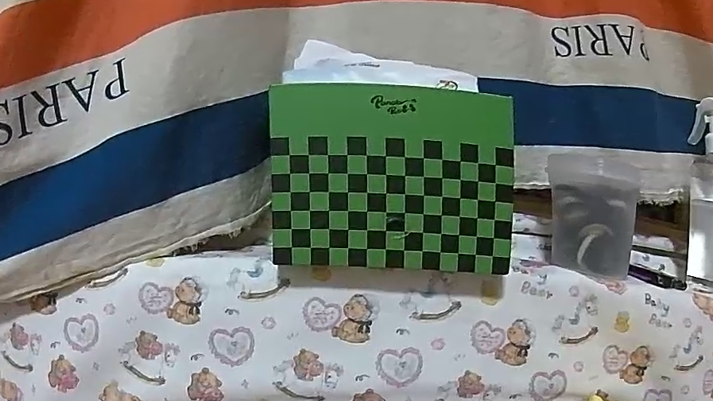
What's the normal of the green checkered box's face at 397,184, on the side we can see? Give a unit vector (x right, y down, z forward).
(0.03, 0.03, -1.00)

